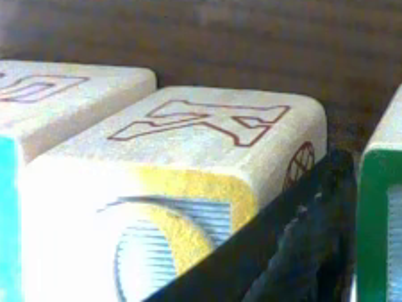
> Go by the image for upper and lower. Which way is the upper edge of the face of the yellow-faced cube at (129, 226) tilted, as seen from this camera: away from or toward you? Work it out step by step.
Normal (right, down, forward): (-0.42, 0.35, -0.84)
Result: Toward me
